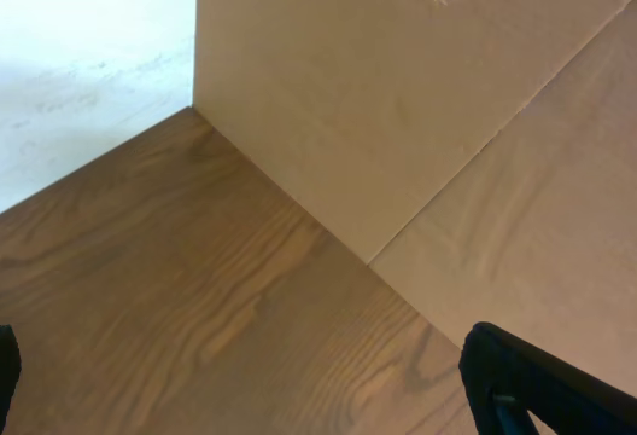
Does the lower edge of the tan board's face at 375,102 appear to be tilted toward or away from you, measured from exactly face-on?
away from me
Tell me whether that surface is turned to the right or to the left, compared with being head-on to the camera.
to the left
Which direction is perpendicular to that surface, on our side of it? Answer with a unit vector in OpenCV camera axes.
[-0.63, 0.55, -0.54]
